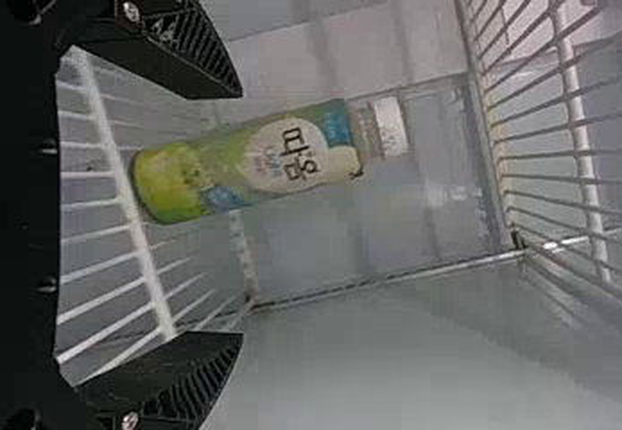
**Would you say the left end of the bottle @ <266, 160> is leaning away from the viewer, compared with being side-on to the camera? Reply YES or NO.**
YES

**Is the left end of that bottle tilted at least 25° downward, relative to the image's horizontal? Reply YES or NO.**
NO

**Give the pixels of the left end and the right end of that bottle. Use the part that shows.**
<136, 192> and <378, 132>

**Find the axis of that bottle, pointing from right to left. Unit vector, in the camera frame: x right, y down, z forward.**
(-0.95, 0.23, 0.20)

